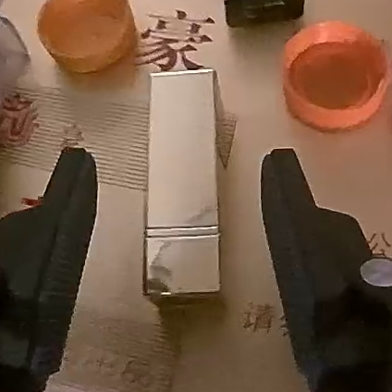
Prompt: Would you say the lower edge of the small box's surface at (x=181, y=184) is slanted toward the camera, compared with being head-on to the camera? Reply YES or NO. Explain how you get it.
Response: Normal (right, down, forward): (-0.07, -0.34, -0.94)
Result: YES

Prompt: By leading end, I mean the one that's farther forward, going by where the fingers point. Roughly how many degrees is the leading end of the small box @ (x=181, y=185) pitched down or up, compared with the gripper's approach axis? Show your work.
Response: Ends: upper (x=179, y=69); lower (x=182, y=300)
Axis, lower to upper (right, down, forward): (-0.03, -0.94, 0.34)
Fingers: (-0.02, -0.54, 0.84)
Result: 37 degrees up

